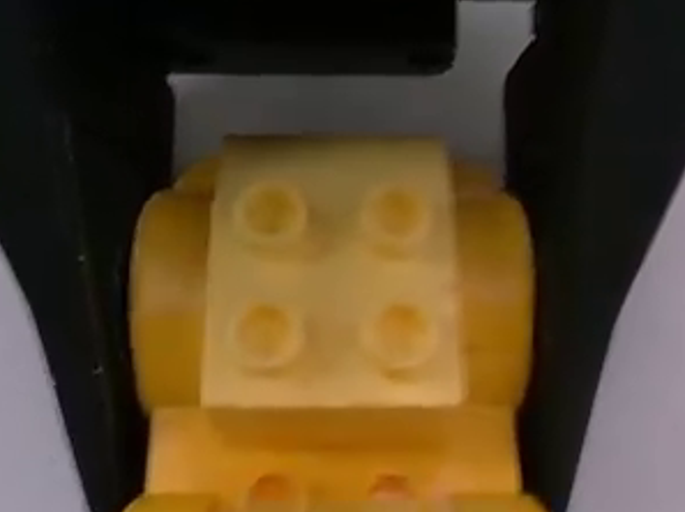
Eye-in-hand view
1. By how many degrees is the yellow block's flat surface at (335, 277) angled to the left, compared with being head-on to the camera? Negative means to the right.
0
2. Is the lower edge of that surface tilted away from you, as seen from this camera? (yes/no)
no
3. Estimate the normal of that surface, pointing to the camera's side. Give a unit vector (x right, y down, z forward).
x=0.00, y=-0.35, z=-0.94
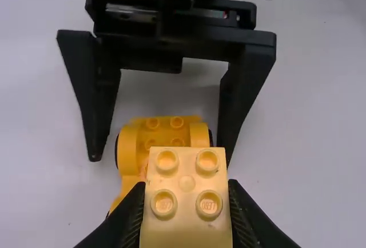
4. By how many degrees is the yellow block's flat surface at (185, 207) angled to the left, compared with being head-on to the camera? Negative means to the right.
1
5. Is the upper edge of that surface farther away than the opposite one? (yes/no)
yes
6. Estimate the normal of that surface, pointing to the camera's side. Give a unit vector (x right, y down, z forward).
x=-0.02, y=-0.52, z=-0.85
